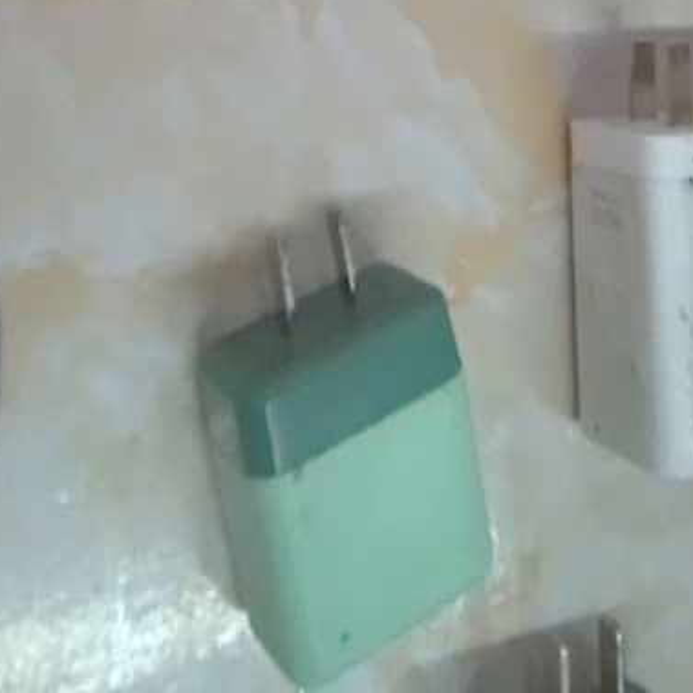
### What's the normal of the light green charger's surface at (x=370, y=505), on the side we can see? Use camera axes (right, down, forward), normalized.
x=0.44, y=0.26, z=-0.86

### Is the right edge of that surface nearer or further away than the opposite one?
Further away

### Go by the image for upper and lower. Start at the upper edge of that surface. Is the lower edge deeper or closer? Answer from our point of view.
Deeper

